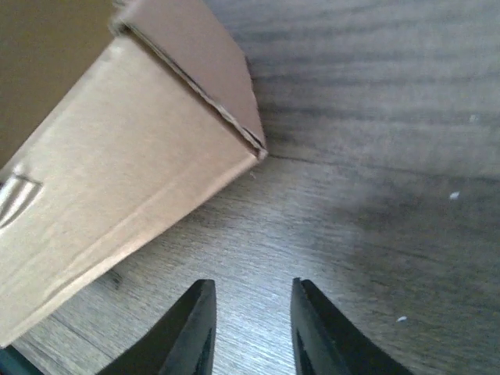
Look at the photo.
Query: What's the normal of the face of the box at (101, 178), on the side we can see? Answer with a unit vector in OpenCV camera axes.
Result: [0.11, 0.69, -0.72]
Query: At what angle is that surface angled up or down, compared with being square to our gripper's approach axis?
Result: 19° down
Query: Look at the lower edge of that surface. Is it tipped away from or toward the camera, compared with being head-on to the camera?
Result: Away
